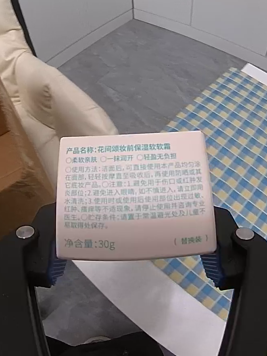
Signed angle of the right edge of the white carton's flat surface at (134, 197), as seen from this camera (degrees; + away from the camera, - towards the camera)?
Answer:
-1
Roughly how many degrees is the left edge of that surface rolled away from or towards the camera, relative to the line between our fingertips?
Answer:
away by 2°
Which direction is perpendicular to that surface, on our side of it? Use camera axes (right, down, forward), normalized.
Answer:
(-0.02, -0.20, -0.98)
